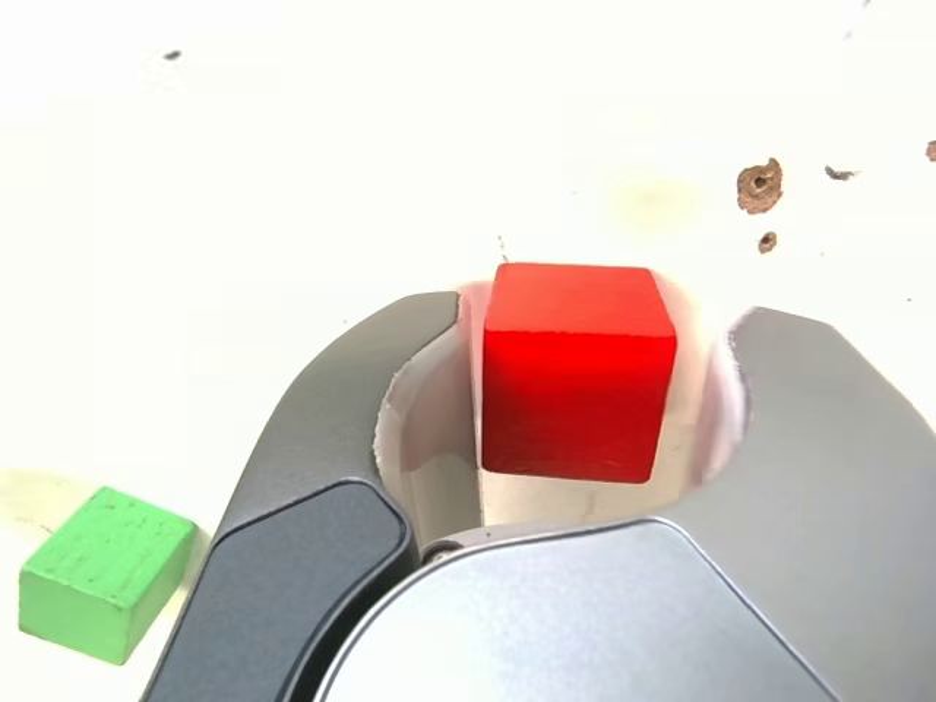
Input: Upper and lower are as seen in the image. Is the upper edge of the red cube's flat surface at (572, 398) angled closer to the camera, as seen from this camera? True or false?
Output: True.
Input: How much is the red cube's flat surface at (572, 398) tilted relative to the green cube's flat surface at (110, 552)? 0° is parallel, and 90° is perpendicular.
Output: 81 degrees.
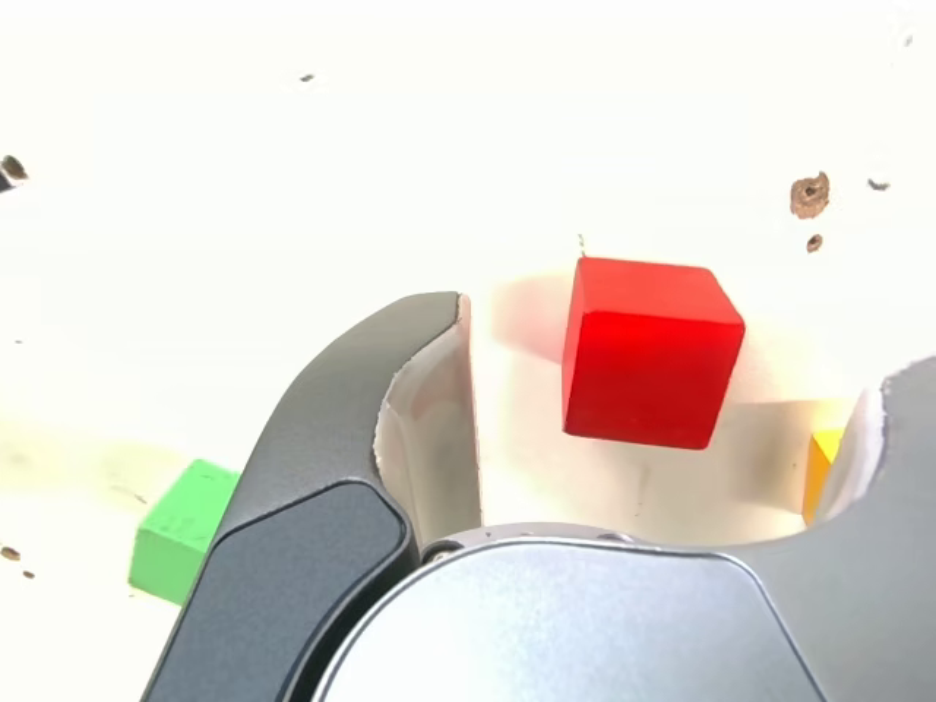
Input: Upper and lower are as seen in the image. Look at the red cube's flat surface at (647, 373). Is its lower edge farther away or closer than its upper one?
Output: Farther away.
